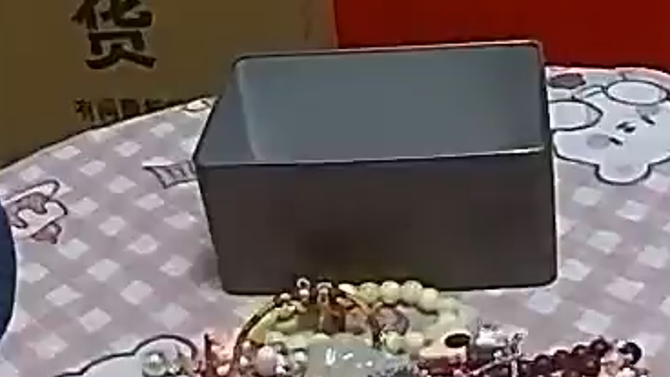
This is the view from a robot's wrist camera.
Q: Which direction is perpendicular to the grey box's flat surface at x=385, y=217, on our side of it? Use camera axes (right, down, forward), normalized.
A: x=-0.10, y=0.55, z=-0.83
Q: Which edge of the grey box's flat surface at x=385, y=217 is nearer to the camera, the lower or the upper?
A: Upper.
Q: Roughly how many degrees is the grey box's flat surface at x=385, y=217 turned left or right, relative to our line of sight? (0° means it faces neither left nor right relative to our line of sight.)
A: Left by 5 deg.
